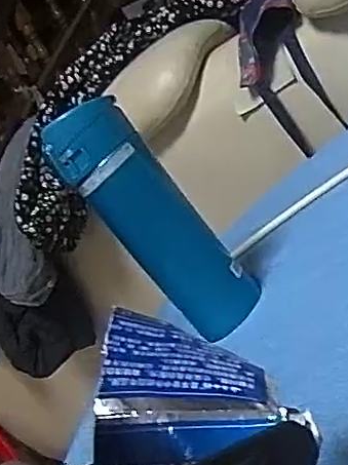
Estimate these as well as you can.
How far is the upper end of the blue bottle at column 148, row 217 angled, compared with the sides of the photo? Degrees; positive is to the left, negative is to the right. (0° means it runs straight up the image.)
37
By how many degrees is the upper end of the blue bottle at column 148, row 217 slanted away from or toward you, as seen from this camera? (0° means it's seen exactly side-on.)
Toward me by 10 deg.
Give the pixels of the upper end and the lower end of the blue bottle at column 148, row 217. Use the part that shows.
column 69, row 104 and column 236, row 327
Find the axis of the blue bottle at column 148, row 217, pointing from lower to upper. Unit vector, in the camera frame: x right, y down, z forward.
[-0.63, -0.75, -0.22]
